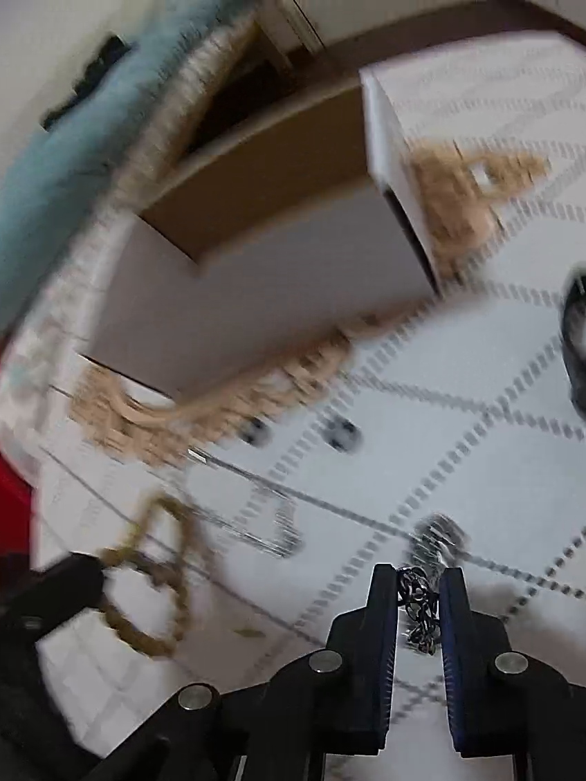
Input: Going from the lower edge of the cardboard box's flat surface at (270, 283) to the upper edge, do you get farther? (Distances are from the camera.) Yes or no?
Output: no
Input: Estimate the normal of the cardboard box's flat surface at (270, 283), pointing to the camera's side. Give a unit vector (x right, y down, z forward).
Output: [0.03, 0.89, -0.45]
